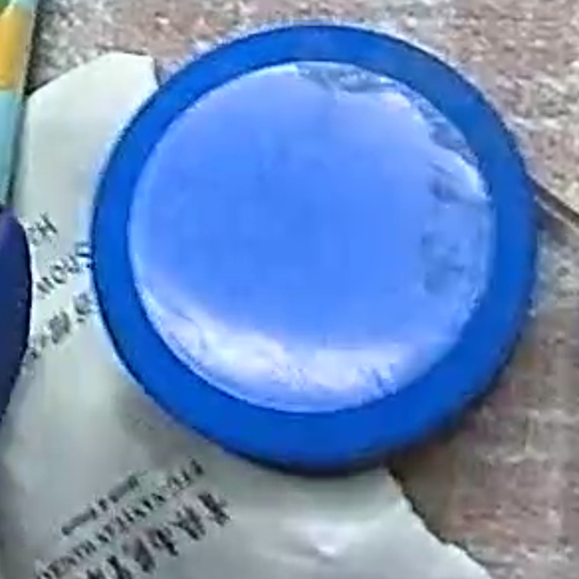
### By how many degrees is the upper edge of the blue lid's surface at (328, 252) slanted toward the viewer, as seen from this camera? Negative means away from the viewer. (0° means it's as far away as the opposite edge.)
0

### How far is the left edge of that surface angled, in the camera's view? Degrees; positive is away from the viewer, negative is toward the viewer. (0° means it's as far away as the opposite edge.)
12

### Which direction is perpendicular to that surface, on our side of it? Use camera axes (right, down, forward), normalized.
(-0.24, 0.04, -0.97)

